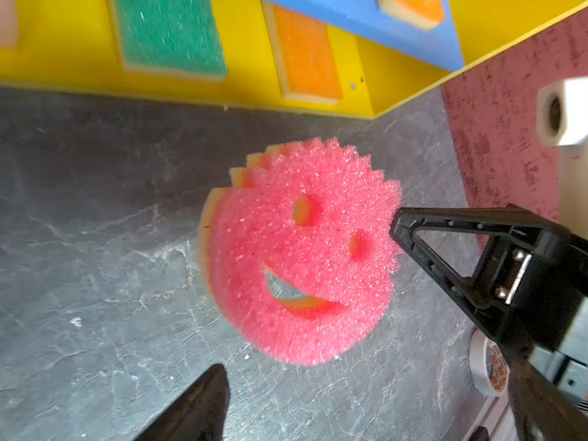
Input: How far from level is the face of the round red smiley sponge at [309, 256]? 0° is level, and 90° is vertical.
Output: 16°.
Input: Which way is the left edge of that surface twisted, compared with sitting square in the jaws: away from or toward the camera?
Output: Toward the camera.
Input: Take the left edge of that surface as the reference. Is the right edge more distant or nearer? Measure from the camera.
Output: More distant.
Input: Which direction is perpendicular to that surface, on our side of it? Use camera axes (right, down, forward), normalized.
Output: x=0.41, y=0.03, z=-0.91
